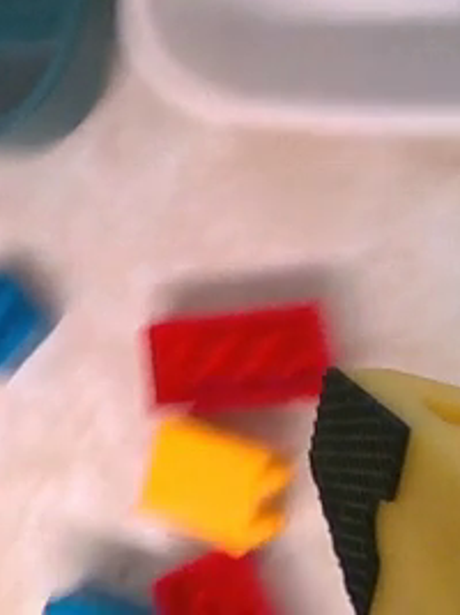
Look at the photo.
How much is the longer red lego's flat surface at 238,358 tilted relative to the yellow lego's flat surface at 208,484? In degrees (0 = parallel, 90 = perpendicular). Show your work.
Normal (right, down, forward): x=-0.27, y=-0.03, z=-0.96
Other normal: x=-0.24, y=-0.07, z=-0.97
Result: 3°

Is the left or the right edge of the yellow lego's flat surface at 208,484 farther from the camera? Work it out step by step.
Normal (right, down, forward): x=-0.24, y=-0.07, z=-0.97
Result: the left edge

